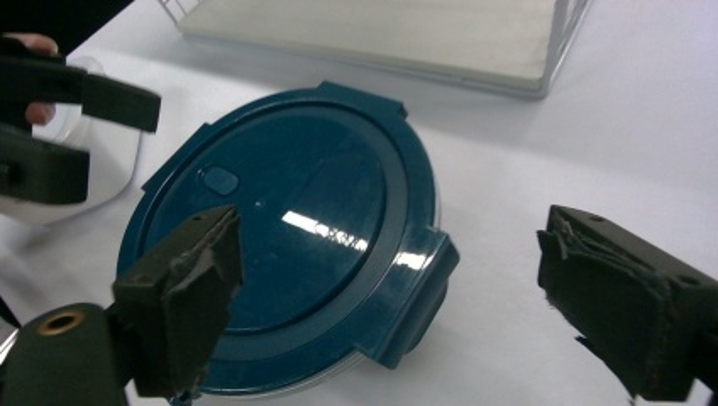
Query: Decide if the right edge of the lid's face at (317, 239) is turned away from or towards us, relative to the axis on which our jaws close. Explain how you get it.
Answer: Normal (right, down, forward): x=-0.28, y=-0.49, z=-0.82
Line between the fingertips: x=1.00, y=0.01, z=0.01
Result: towards us
